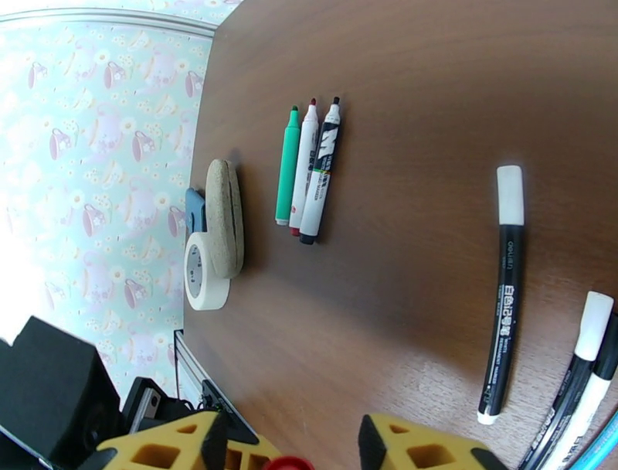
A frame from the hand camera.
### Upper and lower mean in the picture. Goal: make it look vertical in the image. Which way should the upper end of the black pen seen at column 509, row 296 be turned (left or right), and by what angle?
Turn it left by 5°.

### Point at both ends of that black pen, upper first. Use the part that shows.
column 510, row 164 and column 485, row 424

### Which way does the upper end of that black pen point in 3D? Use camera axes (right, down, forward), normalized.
x=0.03, y=-1.00, z=0.03

